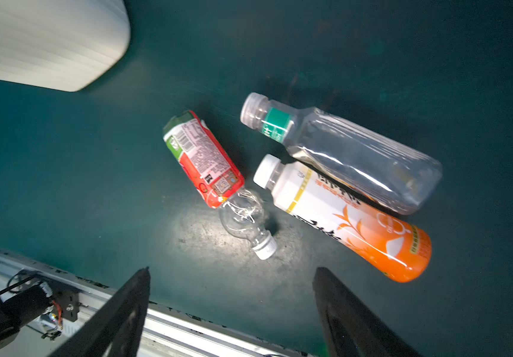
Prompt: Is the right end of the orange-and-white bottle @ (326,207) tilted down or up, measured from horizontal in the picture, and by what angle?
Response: 32 degrees down

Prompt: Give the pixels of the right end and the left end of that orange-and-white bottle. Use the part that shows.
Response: (424,269) and (259,164)

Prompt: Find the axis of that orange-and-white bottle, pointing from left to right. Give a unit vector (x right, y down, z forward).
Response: x=0.84, y=0.52, z=-0.11

